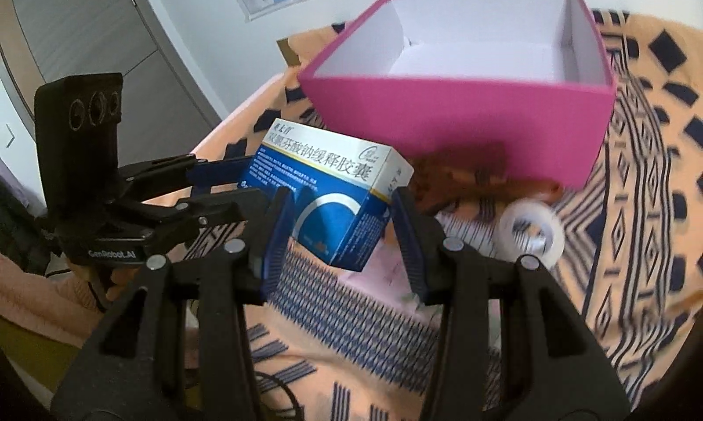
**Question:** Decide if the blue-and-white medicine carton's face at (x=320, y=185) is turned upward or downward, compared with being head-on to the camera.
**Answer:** Up.

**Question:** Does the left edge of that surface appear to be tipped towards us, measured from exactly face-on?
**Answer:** No.

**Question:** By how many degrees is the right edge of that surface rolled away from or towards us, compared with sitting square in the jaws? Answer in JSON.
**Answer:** {"direction": "towards", "degrees": 37}

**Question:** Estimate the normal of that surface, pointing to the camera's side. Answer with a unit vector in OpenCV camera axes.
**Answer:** (-0.57, -0.21, -0.80)

